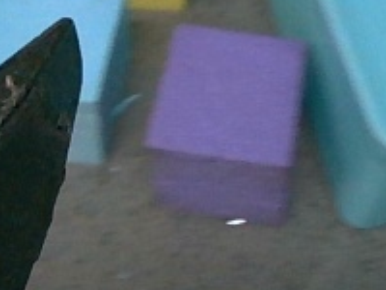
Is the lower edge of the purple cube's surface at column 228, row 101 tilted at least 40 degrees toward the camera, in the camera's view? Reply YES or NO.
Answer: NO
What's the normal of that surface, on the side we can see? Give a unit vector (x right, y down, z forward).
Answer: x=0.00, y=-0.44, z=-0.90
